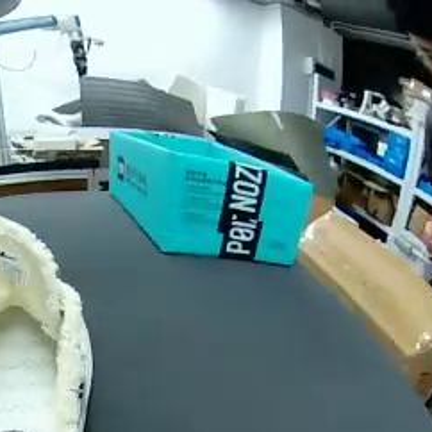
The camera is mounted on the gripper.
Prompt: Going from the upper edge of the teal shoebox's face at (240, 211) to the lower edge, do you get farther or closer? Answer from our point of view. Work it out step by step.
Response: Normal (right, down, forward): x=0.40, y=0.33, z=-0.85
Result: Farther

